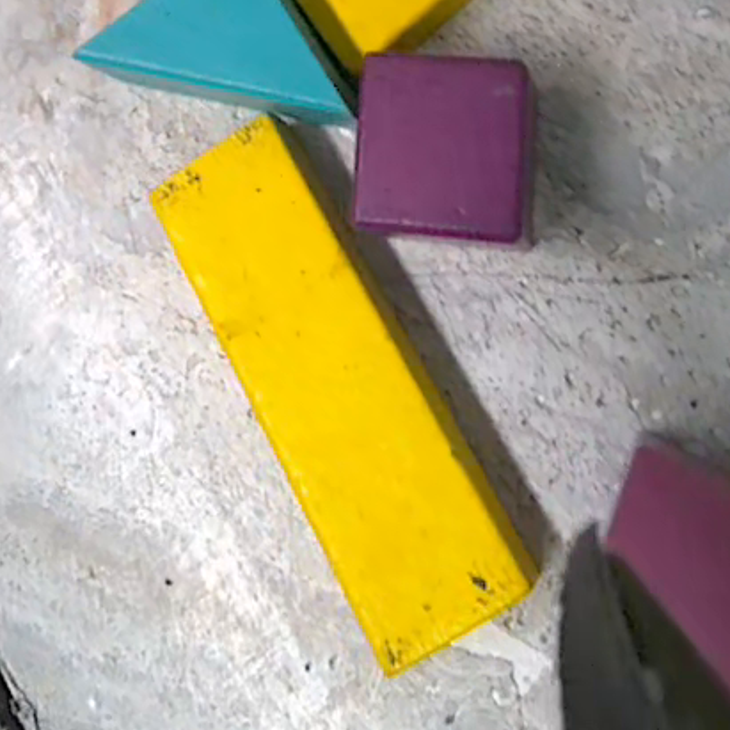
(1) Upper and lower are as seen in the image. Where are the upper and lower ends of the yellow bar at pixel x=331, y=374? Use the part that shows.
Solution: x=210, y=147 and x=469, y=633
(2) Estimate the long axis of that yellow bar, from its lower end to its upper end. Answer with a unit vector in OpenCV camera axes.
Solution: x=-0.51, y=-0.86, z=0.06
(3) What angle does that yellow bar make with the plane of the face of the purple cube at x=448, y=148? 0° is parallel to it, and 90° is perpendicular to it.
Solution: 1°.
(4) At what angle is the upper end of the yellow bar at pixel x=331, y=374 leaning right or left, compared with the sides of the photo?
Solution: Left by 28°.
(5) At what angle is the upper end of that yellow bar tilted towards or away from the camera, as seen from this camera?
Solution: Away from the camera by 4°.
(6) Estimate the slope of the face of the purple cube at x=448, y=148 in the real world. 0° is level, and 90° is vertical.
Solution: 1°.
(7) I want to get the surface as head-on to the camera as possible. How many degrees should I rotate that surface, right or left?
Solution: Turn it right by 7°.
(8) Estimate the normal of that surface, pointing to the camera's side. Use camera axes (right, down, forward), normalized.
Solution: x=-0.19, y=0.03, z=-0.98
